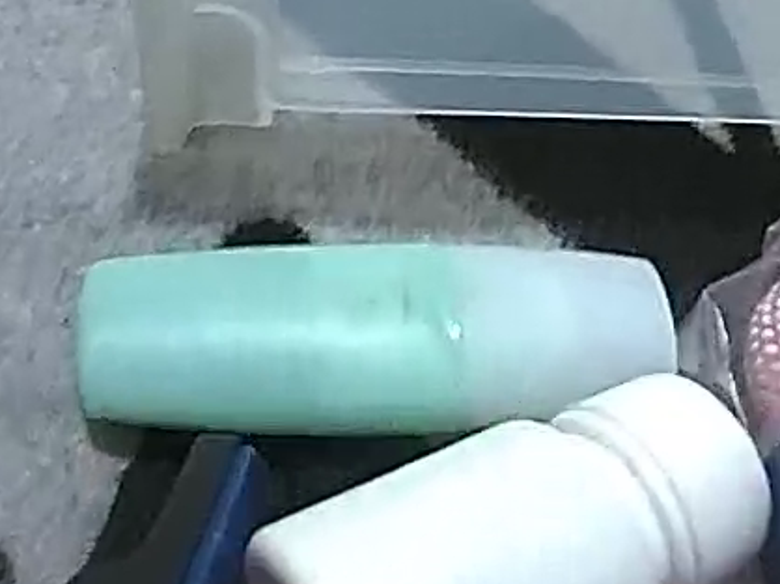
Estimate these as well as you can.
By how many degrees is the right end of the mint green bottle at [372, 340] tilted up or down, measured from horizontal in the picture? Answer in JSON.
{"direction": "up", "degrees": 3}
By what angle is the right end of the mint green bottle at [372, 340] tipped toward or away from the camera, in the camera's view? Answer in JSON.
{"direction": "away", "degrees": 5}
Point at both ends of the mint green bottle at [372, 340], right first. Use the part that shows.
[672, 322] and [74, 349]
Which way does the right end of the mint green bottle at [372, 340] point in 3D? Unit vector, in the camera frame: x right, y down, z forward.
x=0.99, y=-0.04, z=0.10
